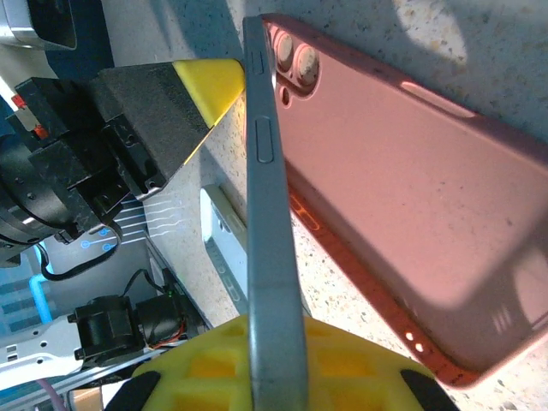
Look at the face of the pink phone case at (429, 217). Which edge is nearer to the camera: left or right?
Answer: The right edge
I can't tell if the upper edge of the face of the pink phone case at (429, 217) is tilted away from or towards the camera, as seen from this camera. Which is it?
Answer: Towards the camera
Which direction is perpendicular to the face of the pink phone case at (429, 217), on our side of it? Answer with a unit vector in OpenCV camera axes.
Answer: [-0.86, 0.26, -0.44]
